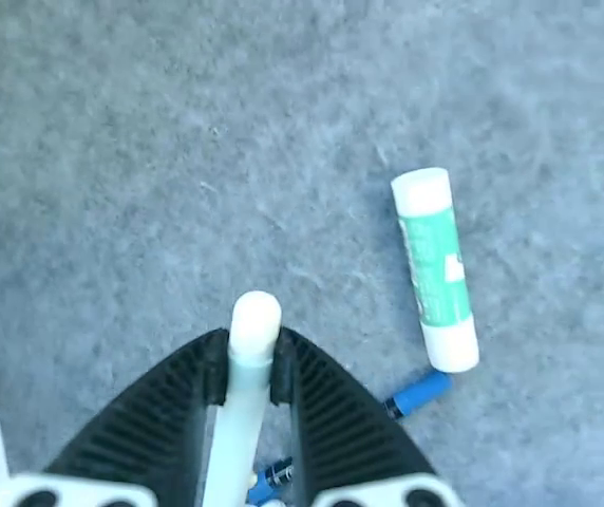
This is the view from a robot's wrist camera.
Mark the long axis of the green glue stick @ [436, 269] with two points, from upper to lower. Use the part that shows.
[418, 170] and [456, 372]
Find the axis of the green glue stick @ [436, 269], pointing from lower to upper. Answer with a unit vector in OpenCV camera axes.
[-0.26, -0.90, -0.34]
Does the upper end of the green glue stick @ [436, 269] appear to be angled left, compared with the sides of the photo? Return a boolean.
True
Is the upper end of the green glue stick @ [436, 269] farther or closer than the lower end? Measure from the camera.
Closer
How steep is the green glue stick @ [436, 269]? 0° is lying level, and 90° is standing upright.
0 deg
